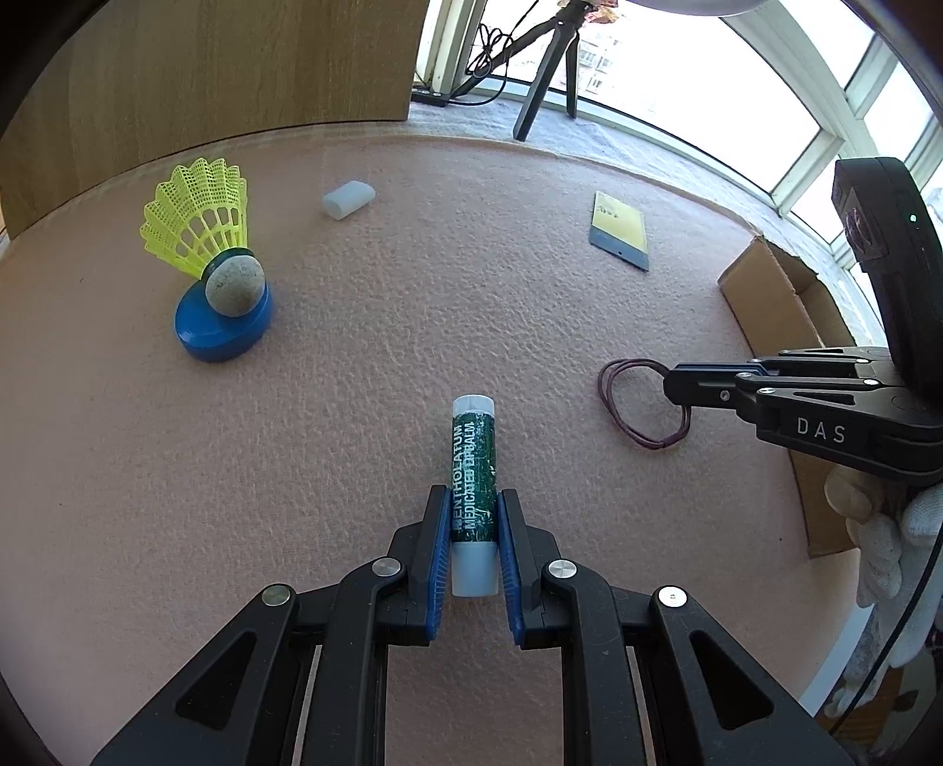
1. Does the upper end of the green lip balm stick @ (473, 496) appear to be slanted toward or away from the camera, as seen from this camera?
away
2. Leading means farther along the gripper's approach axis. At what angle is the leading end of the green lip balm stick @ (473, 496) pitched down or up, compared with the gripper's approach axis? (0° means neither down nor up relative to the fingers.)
up by 50°
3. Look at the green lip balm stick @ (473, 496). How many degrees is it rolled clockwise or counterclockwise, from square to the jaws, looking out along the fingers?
clockwise by 1°
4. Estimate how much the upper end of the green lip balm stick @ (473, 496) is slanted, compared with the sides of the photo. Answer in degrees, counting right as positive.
0
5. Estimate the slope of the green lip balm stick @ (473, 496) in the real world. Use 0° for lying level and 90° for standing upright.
2°
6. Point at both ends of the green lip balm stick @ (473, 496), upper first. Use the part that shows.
(474, 395) and (472, 597)
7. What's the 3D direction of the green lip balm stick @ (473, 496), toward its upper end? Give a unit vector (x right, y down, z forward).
(0.01, -0.89, 0.46)
